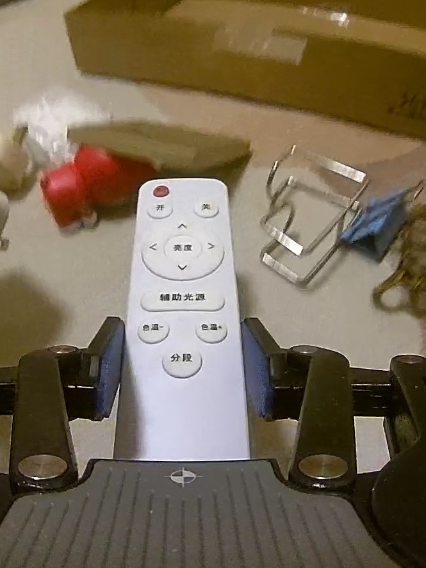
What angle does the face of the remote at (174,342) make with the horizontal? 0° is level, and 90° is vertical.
4°
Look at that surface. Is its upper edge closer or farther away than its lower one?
Farther away
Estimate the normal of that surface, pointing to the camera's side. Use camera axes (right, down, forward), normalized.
(-0.01, -0.62, -0.78)
